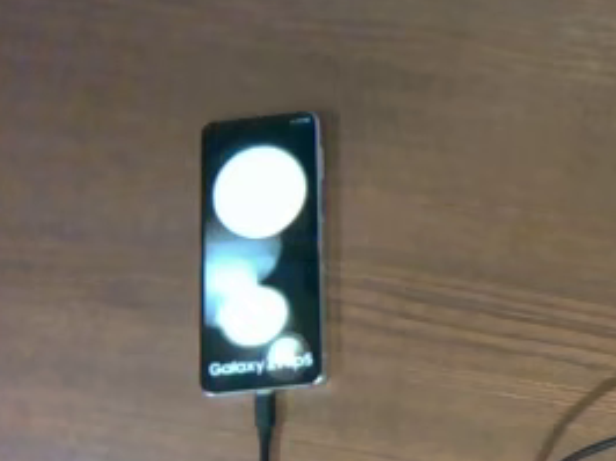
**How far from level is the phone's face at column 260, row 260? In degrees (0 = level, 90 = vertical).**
0°.

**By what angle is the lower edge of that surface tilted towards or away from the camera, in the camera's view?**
18° towards.

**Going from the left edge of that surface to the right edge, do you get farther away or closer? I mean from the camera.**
Closer.

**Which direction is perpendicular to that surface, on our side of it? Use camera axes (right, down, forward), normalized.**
(-0.46, -0.30, -0.84)

